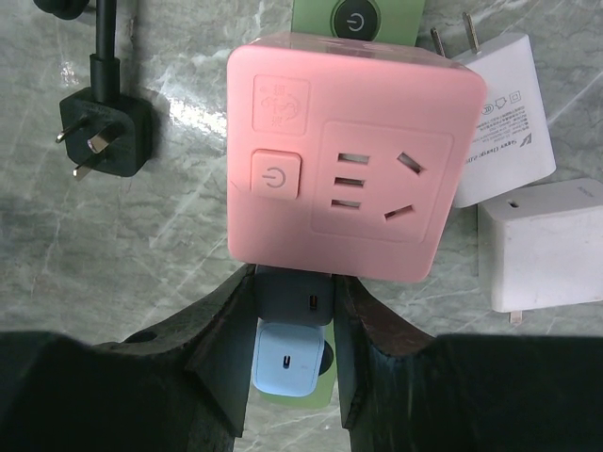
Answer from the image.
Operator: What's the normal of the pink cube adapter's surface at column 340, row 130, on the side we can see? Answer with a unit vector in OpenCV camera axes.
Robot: x=-0.08, y=0.48, z=-0.87
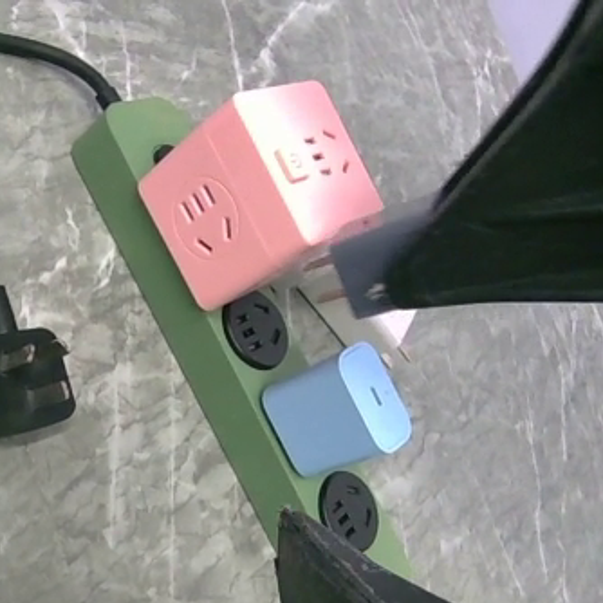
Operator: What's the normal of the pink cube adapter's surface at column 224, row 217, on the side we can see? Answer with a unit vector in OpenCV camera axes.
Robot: x=-0.52, y=0.24, z=-0.82
